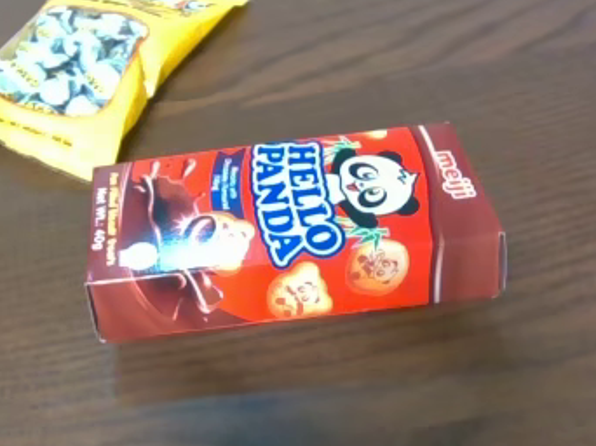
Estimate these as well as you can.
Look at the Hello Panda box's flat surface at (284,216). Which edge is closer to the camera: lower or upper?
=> The lower edge.
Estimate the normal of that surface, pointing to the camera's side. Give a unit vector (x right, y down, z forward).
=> x=0.02, y=-0.65, z=-0.76
